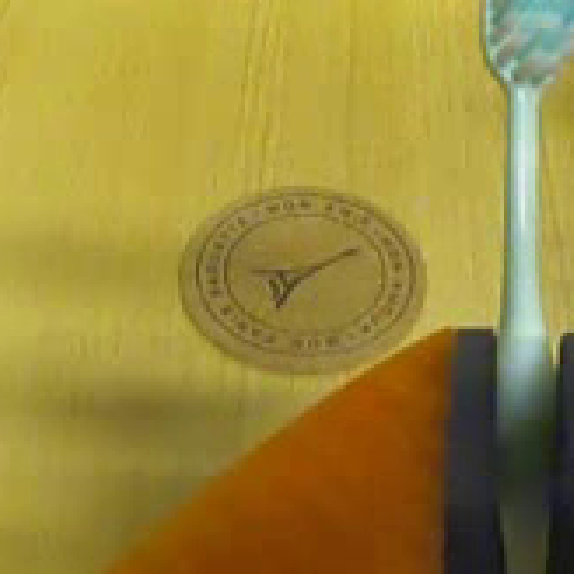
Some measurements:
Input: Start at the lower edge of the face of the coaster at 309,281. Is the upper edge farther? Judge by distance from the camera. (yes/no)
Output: yes
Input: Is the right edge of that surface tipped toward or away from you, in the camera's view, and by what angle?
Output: 0°
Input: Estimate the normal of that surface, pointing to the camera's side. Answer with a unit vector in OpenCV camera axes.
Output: (-0.02, -0.53, -0.85)
